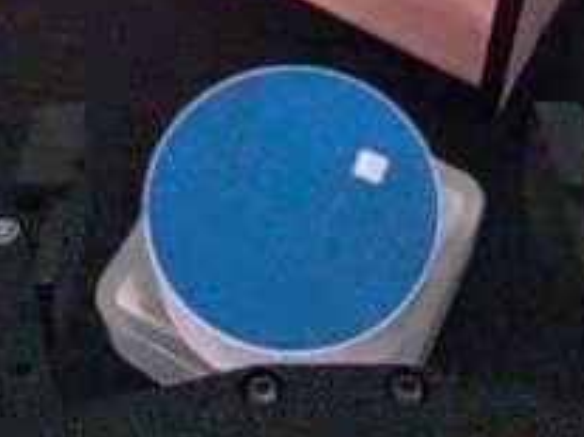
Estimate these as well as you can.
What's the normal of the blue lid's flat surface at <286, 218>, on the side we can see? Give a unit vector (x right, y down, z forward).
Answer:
x=-0.03, y=-0.30, z=-0.95
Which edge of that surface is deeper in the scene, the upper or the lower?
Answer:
upper
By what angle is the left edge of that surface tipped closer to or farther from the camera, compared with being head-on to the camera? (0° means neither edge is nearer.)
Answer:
2 deg farther
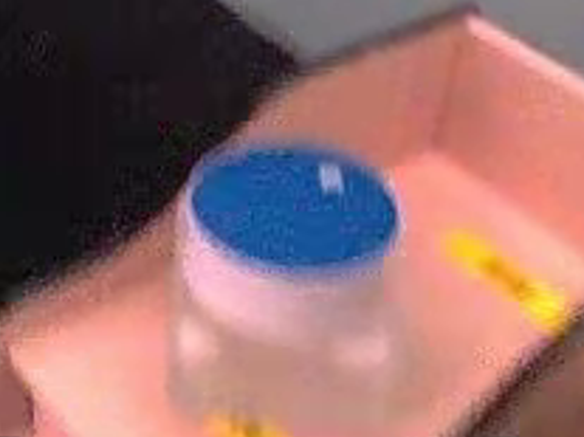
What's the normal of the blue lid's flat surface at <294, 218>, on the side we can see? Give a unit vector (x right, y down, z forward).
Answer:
x=0.07, y=-0.79, z=-0.60
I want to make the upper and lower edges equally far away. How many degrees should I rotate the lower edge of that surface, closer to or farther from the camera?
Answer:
turn it 53 deg farther from the camera
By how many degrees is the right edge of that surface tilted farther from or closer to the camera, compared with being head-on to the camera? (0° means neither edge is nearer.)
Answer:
7 deg farther
